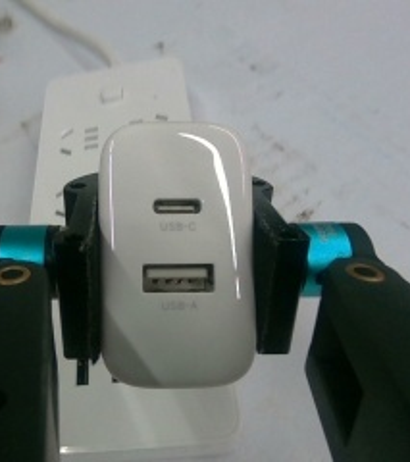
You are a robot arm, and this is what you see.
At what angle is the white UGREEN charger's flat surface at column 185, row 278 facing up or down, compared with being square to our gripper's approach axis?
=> 24° up
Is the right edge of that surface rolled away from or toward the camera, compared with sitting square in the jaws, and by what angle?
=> 5° toward
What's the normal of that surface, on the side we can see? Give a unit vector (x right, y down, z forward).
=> (0.10, -0.11, -0.99)
